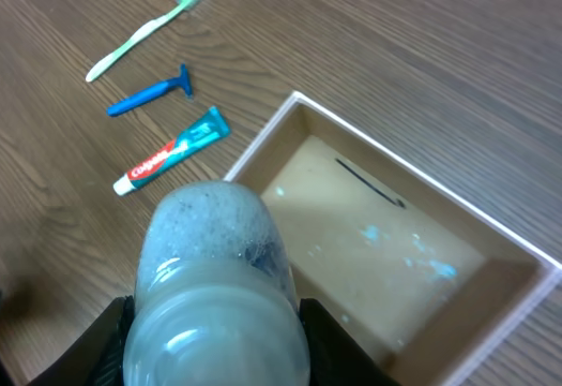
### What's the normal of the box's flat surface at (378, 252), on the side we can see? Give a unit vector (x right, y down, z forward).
x=-0.19, y=-0.13, z=-0.97

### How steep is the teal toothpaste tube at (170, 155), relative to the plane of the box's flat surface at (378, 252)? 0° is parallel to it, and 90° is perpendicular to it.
6°

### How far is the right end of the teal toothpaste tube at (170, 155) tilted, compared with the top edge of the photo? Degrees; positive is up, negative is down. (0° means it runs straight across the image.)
34

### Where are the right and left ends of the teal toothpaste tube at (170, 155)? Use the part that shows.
(224, 119) and (115, 192)

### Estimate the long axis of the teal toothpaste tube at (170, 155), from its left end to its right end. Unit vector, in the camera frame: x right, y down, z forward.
x=0.85, y=-0.53, z=0.01

